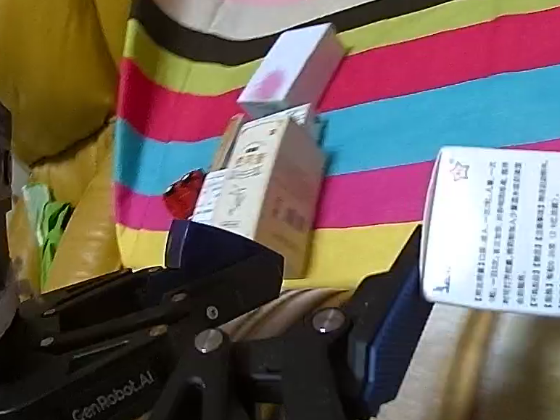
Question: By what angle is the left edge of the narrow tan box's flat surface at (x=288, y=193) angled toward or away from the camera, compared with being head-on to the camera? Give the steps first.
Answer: Normal (right, down, forward): [0.71, -0.11, -0.70]
Result: toward the camera by 47°

